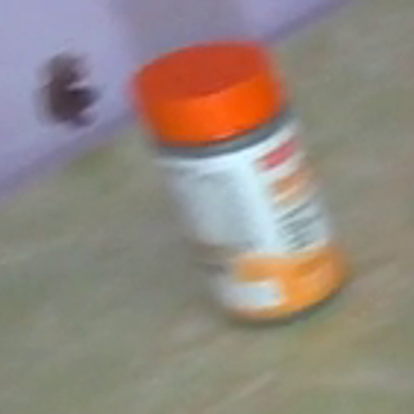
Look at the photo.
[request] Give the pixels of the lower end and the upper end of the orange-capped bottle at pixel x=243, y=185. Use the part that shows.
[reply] x=293, y=318 and x=192, y=46
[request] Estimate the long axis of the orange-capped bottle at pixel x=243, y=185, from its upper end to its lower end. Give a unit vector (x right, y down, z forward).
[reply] [0.29, 0.85, 0.43]
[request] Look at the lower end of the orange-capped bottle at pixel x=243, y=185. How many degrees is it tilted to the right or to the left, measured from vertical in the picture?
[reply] 20° to the right
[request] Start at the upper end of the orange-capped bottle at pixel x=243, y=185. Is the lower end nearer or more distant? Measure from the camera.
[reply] more distant
